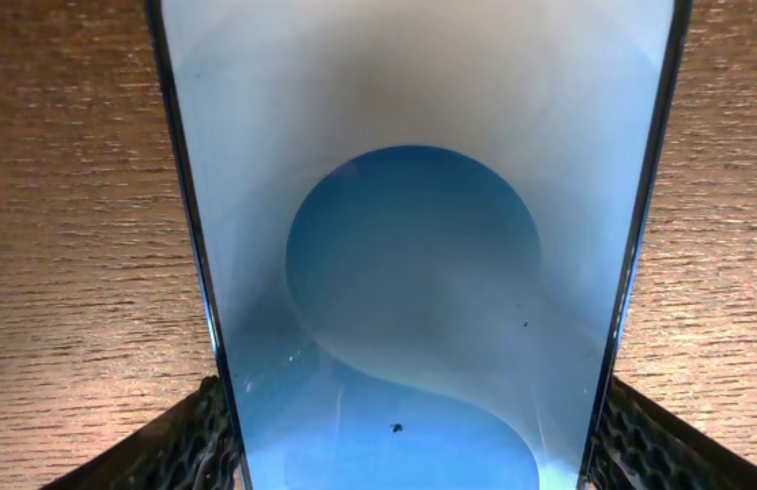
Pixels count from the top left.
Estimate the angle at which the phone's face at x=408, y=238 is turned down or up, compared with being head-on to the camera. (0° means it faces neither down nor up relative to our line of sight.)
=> 20° down
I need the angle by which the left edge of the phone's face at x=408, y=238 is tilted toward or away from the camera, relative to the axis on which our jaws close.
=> 0°
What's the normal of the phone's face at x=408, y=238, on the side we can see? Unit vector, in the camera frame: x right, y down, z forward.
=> x=-0.09, y=0.35, z=-0.93
